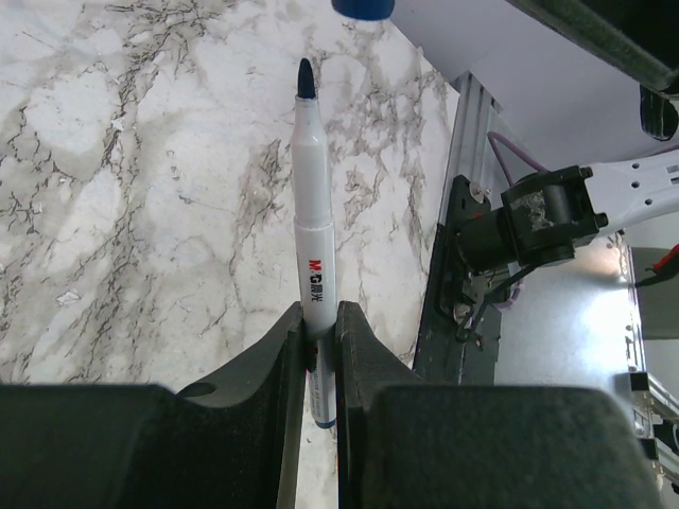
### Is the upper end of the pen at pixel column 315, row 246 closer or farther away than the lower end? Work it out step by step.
Ends: upper column 305, row 58; lower column 326, row 428
Axis, lower to upper (right, down, forward): [-0.02, -0.84, -0.55]
Result: Closer.

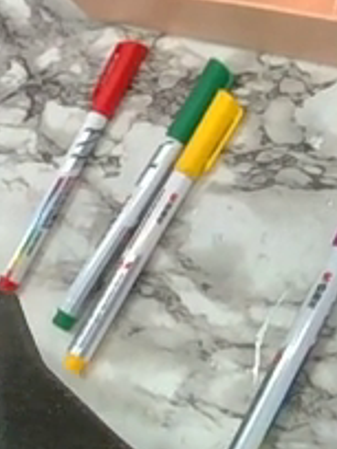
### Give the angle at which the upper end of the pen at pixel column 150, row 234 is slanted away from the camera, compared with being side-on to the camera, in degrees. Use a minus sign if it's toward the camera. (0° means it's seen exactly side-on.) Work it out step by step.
Ends: upper column 233, row 95; lower column 67, row 369
Axis, lower to upper (right, down, forward): [0.51, -0.85, 0.10]
Result: 5

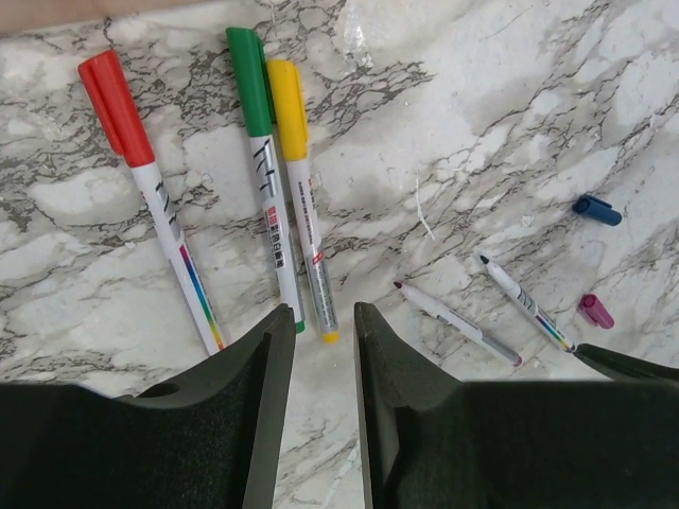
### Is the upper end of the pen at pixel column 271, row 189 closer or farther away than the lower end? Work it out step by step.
Ends: upper column 242, row 26; lower column 297, row 332
Axis, lower to upper (right, down, forward): [-0.11, -0.92, -0.37]
Result: Closer.

